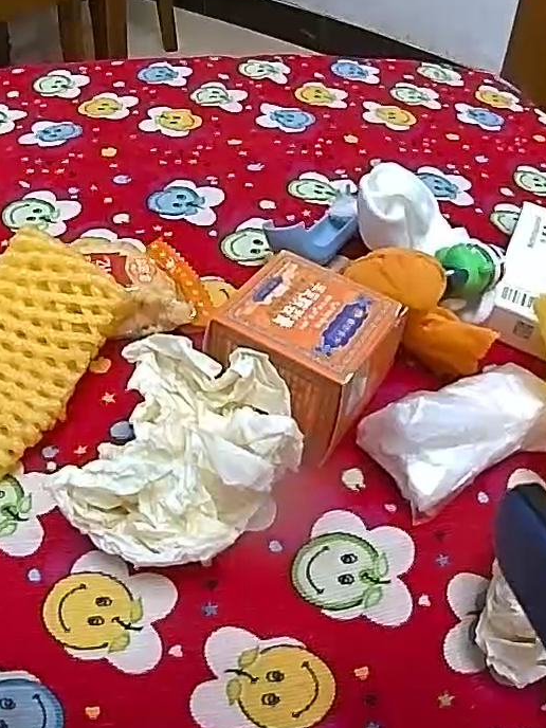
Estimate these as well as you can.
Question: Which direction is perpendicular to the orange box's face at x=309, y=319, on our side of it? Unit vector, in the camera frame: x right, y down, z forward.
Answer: (0.10, -0.67, -0.73)

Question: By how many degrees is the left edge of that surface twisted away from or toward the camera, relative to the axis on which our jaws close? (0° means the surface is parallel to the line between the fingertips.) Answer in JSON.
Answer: {"direction": "toward", "degrees": 2}

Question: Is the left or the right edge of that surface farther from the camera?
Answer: Right.

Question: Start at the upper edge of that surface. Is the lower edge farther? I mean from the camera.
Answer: No.

